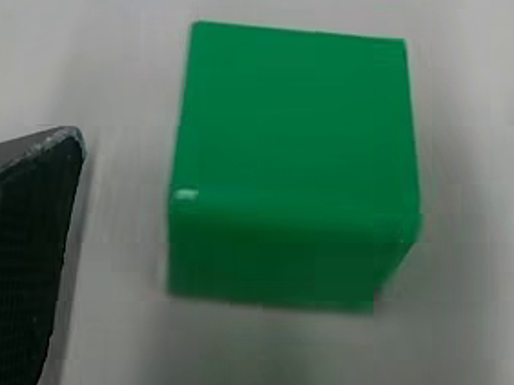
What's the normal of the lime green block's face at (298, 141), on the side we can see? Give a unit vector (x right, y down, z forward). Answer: (0.14, -0.46, -0.88)
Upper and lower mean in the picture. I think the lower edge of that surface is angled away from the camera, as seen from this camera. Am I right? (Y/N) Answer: N
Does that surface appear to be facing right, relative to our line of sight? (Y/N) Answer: Y
